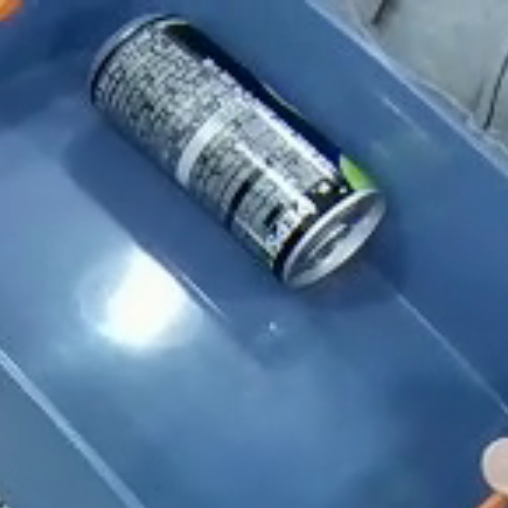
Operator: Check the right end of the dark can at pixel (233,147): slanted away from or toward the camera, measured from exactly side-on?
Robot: Toward.
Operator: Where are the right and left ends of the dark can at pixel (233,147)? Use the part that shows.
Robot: (346,263) and (115,37)
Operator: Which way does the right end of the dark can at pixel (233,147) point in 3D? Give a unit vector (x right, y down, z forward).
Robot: [0.63, 0.69, -0.36]
